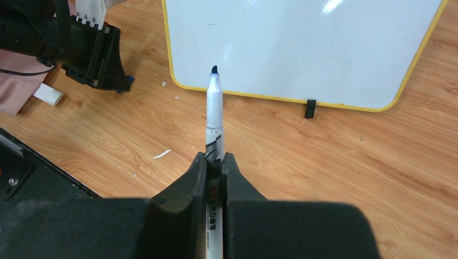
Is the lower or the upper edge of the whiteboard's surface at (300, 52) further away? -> the lower edge
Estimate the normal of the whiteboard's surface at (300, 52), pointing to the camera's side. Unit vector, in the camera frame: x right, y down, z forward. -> [-0.22, 0.56, -0.80]
